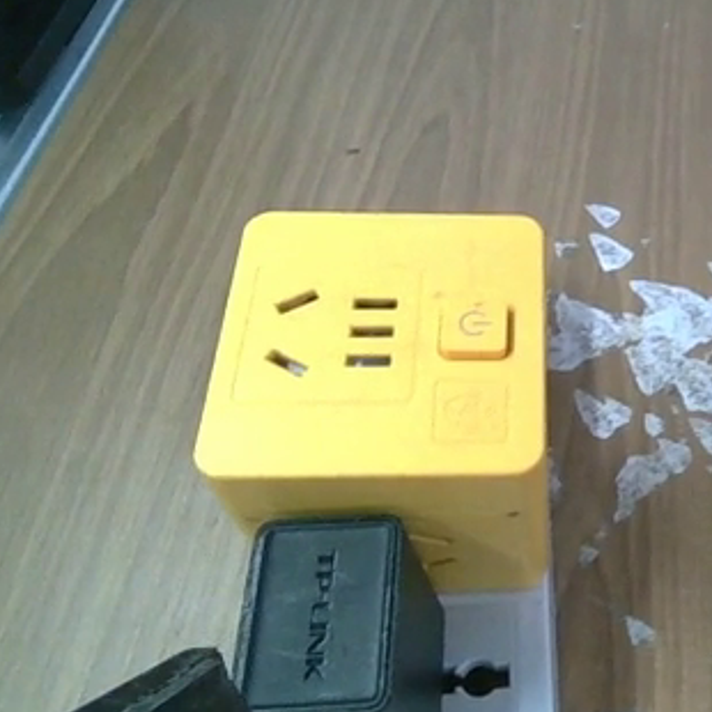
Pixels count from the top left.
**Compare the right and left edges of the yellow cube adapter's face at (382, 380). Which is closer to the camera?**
right

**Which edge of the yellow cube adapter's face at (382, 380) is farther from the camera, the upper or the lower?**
upper

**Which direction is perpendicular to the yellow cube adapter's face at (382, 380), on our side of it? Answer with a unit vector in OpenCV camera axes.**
(-0.18, -0.55, -0.82)

